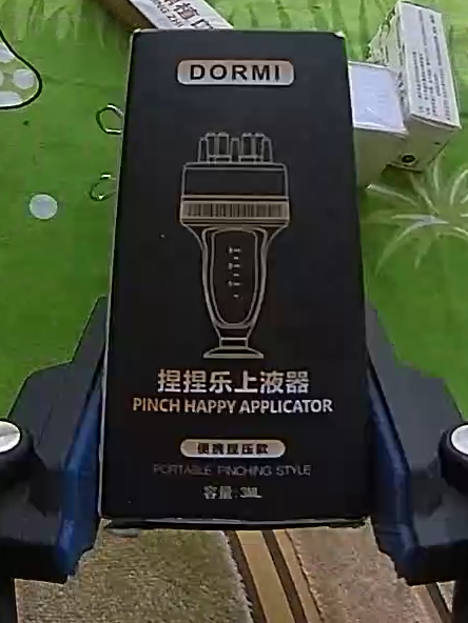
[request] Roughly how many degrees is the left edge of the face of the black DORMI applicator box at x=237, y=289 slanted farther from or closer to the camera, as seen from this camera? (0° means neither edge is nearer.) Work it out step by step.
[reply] Normal (right, down, forward): [0.02, -0.14, -0.99]
Result: 1 deg closer
